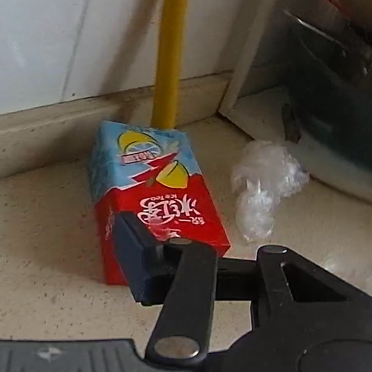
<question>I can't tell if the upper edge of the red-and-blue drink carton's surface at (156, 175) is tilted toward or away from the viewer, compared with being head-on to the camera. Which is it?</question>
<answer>away from the viewer</answer>
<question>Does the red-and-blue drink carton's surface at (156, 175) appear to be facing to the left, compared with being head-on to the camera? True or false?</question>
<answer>false</answer>
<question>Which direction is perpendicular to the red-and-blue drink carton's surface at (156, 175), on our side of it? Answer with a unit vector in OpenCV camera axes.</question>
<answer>[0.42, -0.68, -0.60]</answer>
